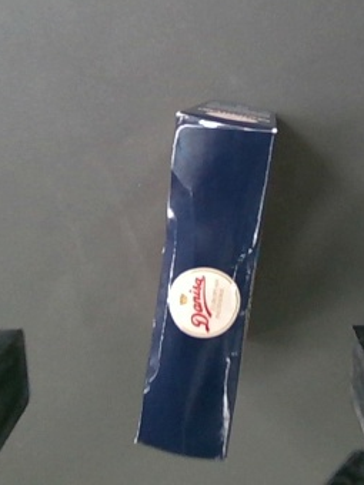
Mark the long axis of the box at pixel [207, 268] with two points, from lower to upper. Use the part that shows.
[178, 454] and [232, 103]
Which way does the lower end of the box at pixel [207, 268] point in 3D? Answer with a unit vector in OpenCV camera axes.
[-0.14, 0.95, 0.28]
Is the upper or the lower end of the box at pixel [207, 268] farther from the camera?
the lower end
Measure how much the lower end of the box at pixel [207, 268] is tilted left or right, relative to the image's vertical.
left by 9 deg
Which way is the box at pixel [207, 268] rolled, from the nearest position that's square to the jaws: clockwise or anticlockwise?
clockwise
